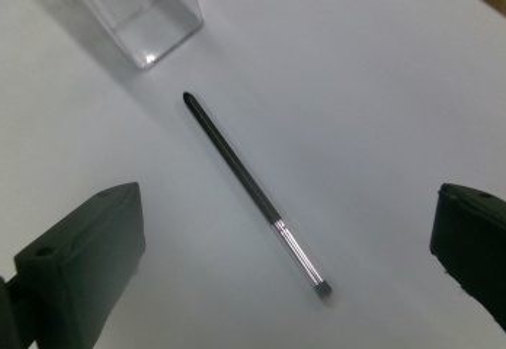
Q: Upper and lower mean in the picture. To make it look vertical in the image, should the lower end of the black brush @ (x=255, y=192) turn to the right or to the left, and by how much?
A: Turn it left by 36°.
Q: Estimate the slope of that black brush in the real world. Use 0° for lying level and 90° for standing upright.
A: 2°.
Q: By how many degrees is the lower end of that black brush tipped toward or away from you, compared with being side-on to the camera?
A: Toward by 10°.
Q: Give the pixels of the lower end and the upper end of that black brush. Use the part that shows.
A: (x=328, y=295) and (x=184, y=93)
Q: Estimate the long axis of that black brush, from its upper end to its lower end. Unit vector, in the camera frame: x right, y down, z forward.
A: x=0.57, y=0.79, z=-0.20
